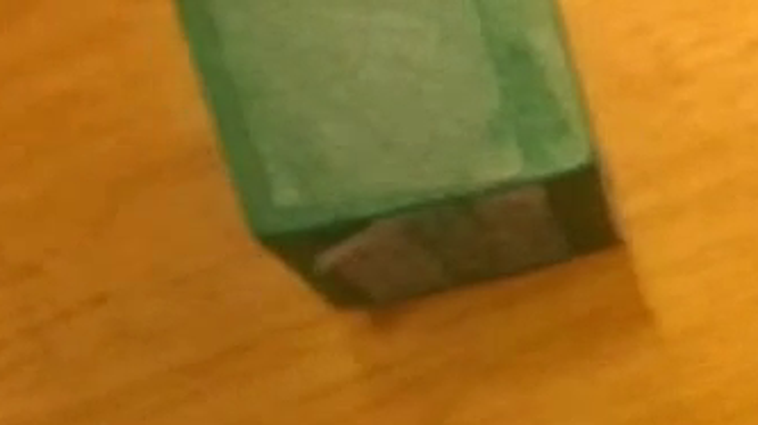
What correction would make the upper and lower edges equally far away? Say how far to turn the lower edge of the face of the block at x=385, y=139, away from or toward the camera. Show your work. Normal (right, down, forward): (-0.15, -0.15, -0.98)
Result: Turn it 11 deg away from the camera.
